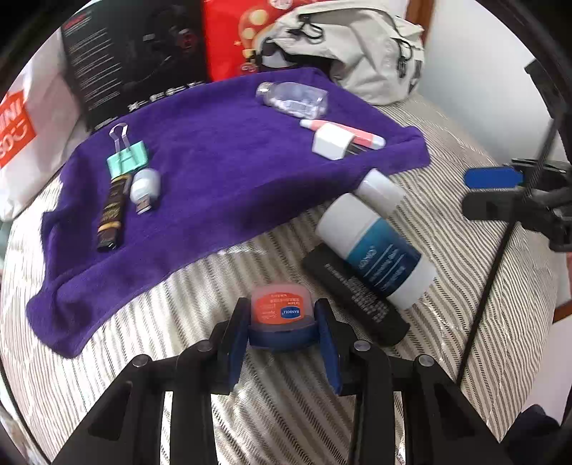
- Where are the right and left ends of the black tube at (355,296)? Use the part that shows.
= (400,341) and (308,251)
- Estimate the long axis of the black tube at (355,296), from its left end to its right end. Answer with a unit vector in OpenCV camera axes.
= [0.68, 0.64, -0.37]
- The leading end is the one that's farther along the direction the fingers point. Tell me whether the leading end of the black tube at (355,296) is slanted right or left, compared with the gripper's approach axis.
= Left
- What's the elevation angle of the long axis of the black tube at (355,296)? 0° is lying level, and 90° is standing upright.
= 0 degrees
